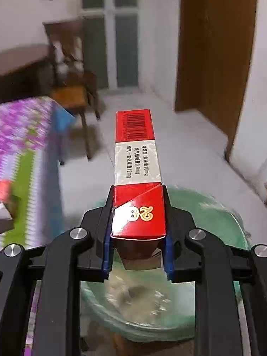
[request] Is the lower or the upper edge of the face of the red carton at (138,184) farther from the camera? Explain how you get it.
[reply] Normal (right, down, forward): (0.00, -0.62, -0.79)
Result: The upper edge
